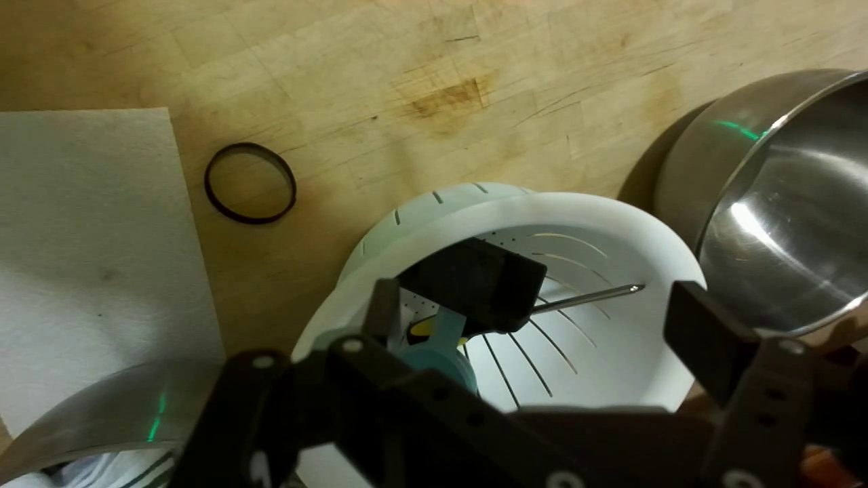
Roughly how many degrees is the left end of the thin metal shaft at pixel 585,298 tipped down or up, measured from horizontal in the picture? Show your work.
Ends: left 530,311; right 644,285
Result: down by 13 degrees

